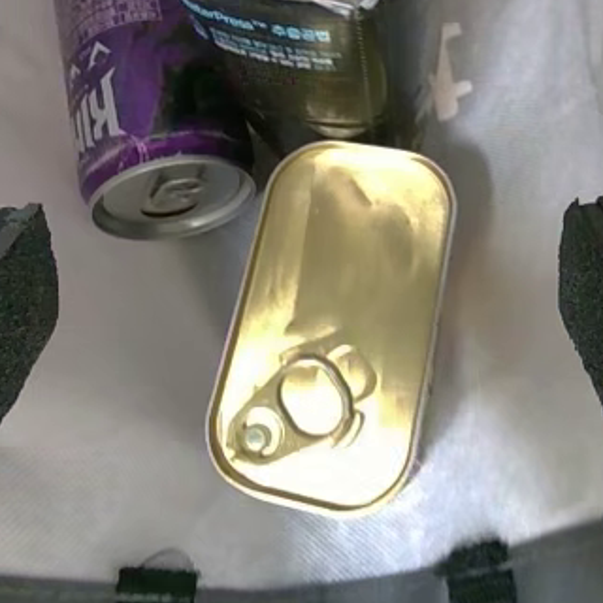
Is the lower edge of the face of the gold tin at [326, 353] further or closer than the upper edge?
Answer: closer
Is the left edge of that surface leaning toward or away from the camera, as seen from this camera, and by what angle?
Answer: 7° away from the camera
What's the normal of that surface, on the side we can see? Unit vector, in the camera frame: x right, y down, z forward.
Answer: [-0.15, -0.22, -0.96]
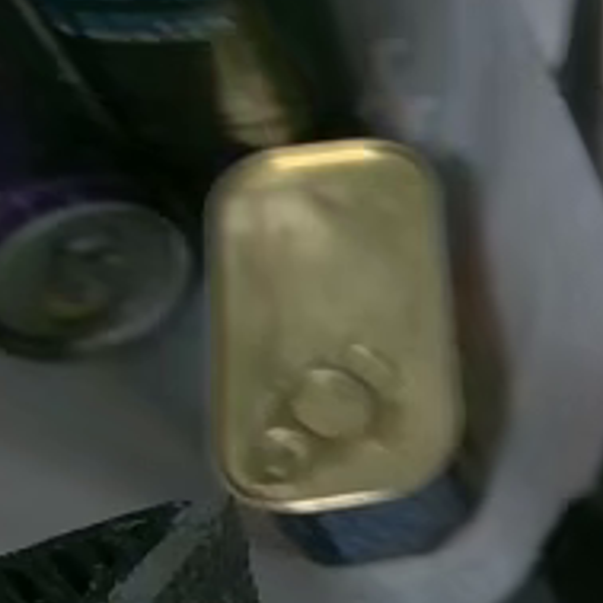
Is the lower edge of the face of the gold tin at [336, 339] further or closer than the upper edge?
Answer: closer
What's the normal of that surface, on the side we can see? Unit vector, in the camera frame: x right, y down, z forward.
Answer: [-0.23, -0.49, -0.84]
